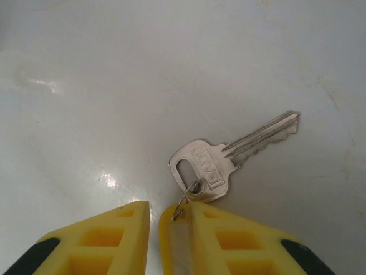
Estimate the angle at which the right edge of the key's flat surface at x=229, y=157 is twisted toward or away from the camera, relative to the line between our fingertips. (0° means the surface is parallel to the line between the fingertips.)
toward by 20 deg

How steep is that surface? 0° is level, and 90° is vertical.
0 deg

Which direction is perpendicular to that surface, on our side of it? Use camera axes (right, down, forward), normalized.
(-0.29, -0.04, -0.96)

